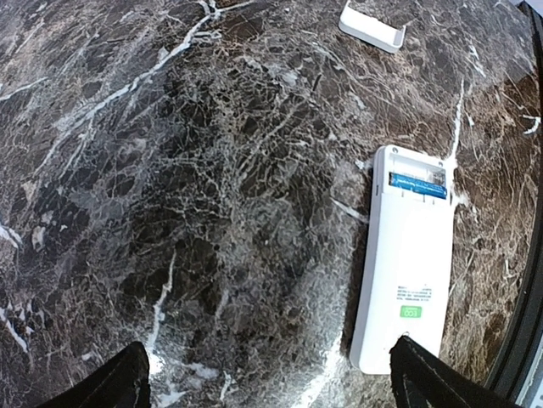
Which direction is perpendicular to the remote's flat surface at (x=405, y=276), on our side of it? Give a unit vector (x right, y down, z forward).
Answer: x=0.09, y=-0.24, z=-0.97
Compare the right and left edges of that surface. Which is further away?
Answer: right
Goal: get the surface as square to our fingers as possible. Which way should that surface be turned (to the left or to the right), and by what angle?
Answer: turn it 6° left
